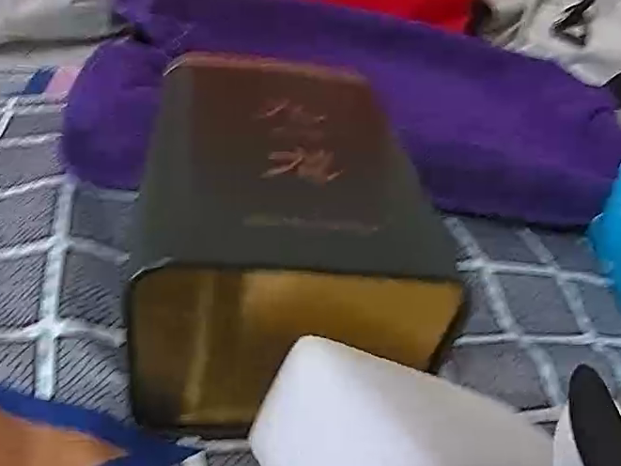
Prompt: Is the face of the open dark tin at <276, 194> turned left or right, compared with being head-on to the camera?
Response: right

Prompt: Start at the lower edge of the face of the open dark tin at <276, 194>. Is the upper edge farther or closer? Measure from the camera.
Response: farther

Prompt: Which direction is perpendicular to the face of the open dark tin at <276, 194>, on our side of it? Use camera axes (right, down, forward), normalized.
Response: [0.20, -0.78, -0.60]

